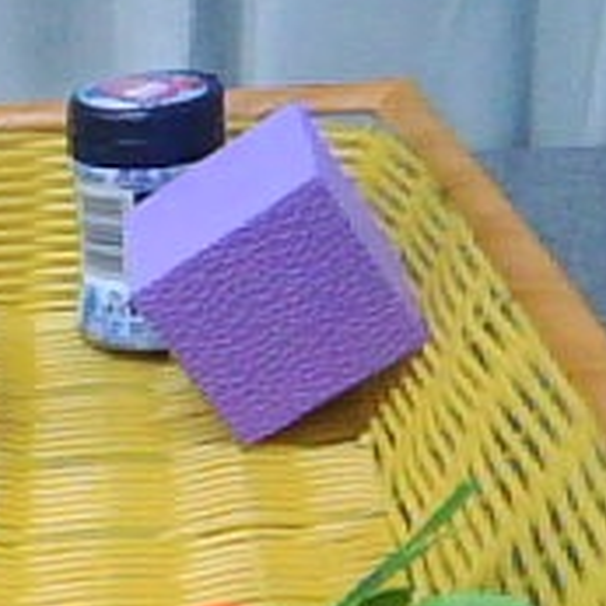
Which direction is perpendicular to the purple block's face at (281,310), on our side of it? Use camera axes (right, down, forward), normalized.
x=0.12, y=0.41, z=-0.91

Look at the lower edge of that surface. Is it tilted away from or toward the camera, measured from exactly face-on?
Away

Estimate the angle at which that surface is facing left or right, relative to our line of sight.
Right by 7 degrees

